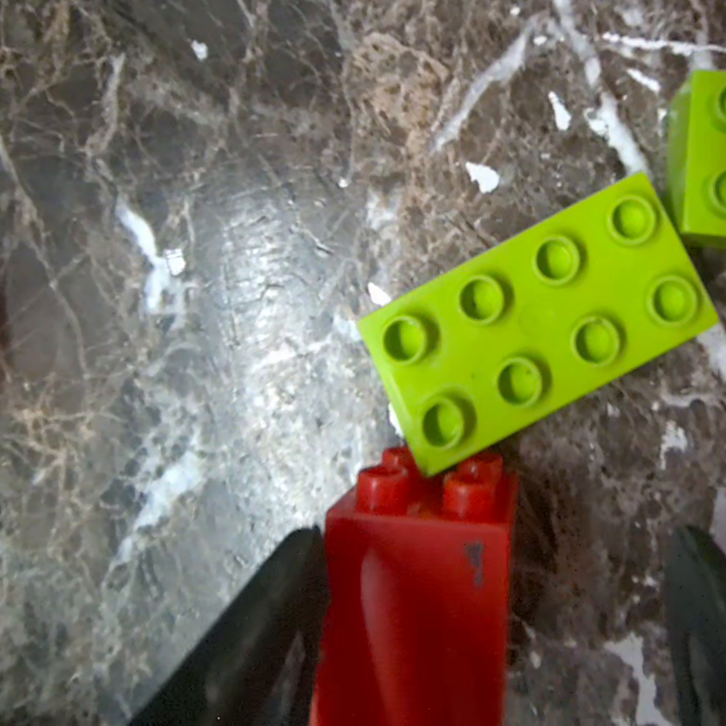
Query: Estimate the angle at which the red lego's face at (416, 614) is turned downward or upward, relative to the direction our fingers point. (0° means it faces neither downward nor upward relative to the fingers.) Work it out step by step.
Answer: Normal (right, down, forward): x=-0.24, y=0.17, z=-0.96
Fingers: x=0.17, y=-0.63, z=0.76
Result: 29° upward
